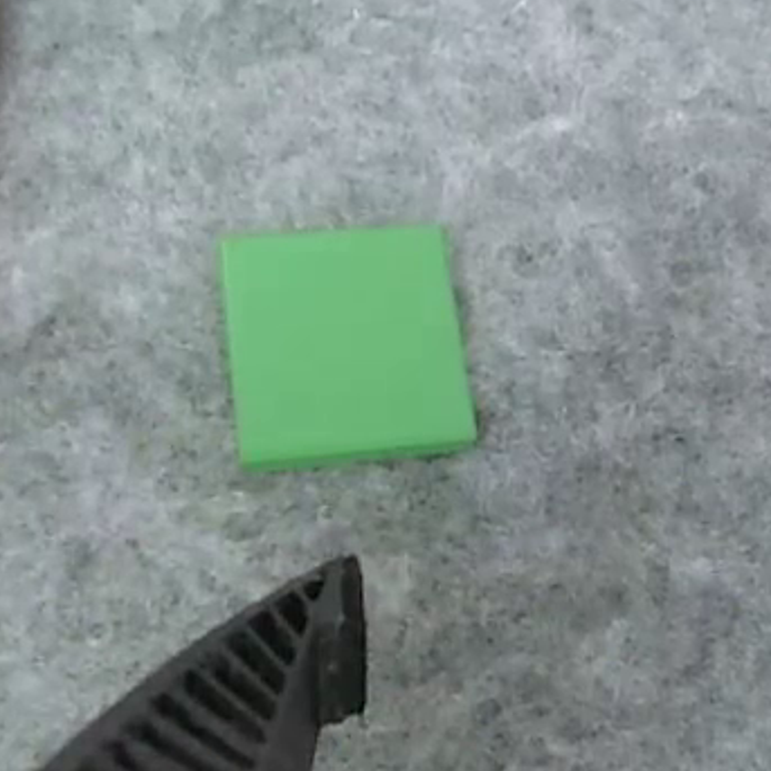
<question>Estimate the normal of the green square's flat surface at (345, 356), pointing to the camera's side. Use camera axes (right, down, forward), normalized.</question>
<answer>[0.12, -0.29, -0.95]</answer>
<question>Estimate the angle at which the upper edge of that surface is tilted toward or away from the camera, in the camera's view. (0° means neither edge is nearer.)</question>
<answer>away by 19 degrees</answer>
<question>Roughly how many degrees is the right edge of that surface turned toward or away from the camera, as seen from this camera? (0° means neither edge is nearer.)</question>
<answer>away by 5 degrees</answer>
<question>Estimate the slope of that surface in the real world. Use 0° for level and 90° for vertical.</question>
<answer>2 degrees</answer>
